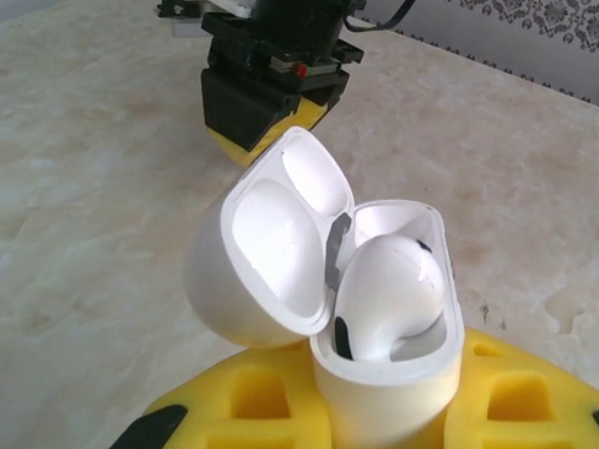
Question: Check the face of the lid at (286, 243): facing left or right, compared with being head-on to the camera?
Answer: Right

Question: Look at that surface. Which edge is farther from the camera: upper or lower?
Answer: Upper

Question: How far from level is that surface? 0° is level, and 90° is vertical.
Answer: 43°

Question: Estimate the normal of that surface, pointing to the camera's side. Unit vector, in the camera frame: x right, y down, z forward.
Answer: [0.72, -0.56, -0.42]

